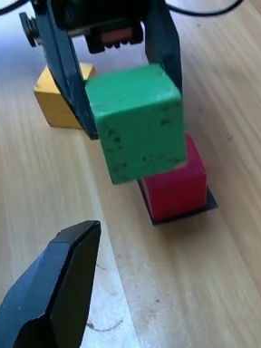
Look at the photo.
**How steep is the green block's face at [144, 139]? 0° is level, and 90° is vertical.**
74 deg.

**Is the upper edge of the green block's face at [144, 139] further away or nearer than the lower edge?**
Nearer.

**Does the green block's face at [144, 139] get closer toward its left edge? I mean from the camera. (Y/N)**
Y

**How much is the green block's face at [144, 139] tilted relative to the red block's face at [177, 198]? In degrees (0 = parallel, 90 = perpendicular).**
14 deg.

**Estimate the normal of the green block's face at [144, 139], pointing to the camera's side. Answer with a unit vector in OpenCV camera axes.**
[0.21, 0.55, -0.81]

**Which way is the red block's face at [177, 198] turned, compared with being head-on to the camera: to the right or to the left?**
Right.

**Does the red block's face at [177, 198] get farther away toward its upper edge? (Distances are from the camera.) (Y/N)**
N

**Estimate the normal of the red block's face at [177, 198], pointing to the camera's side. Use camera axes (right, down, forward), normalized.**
[0.21, 0.73, -0.65]

